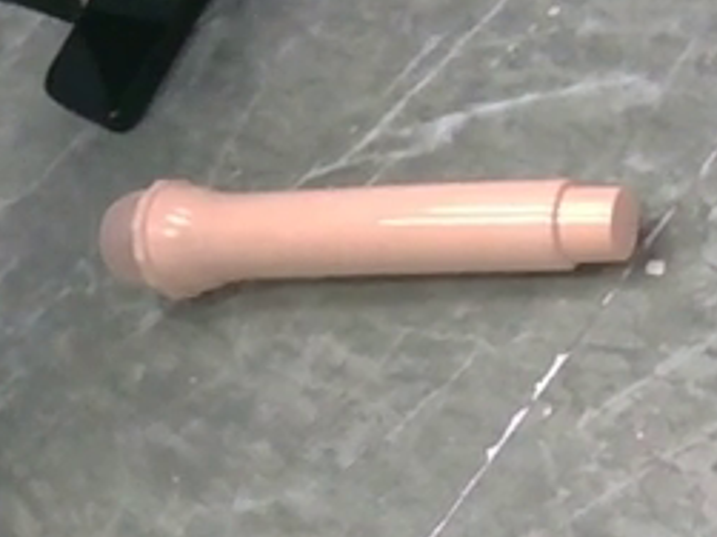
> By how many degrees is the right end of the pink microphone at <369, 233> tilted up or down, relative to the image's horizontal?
Up by 2°
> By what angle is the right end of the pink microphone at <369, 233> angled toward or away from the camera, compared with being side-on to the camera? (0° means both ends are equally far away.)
Toward the camera by 34°
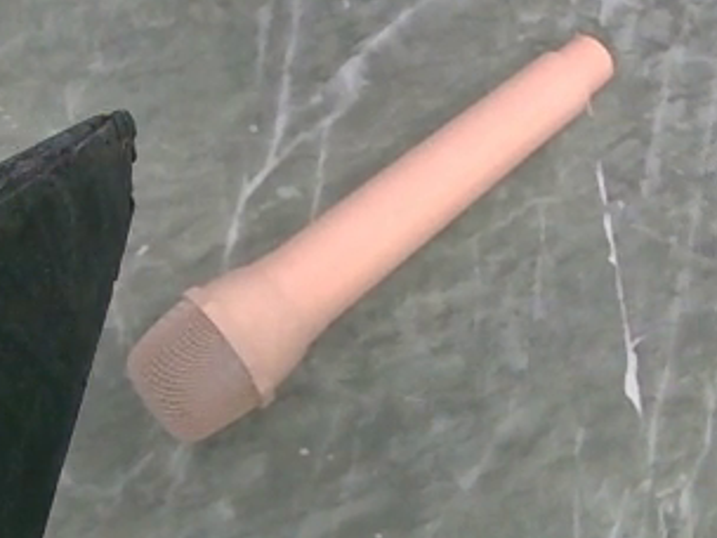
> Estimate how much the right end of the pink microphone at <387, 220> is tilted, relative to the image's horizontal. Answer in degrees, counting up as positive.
39
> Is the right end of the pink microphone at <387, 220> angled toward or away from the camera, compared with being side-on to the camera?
Away from the camera
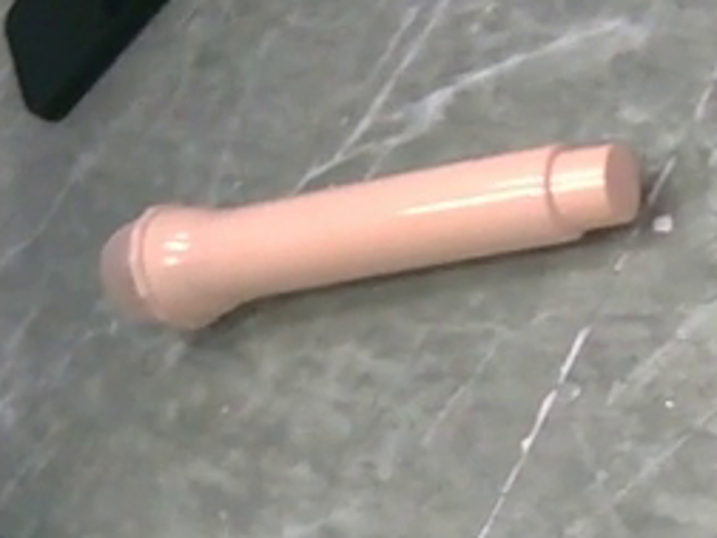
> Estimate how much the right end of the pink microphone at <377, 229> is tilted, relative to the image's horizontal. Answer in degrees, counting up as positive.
11
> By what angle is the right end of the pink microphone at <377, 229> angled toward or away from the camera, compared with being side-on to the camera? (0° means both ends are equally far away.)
Toward the camera by 38°
